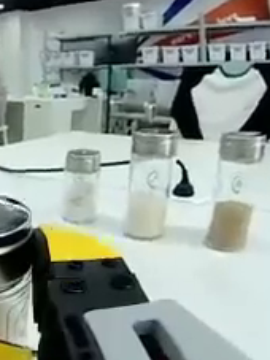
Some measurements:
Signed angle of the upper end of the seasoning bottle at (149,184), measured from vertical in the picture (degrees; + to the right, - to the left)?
8
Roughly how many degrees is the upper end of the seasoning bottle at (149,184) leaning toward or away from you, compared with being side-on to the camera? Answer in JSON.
{"direction": "toward", "degrees": 15}
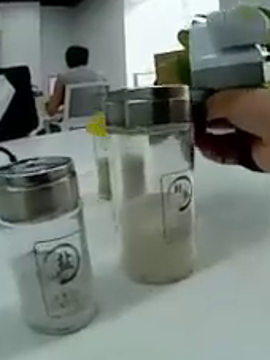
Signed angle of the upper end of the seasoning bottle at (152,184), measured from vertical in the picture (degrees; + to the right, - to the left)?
-3
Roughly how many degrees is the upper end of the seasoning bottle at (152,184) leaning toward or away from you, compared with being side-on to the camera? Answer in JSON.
{"direction": "toward", "degrees": 12}
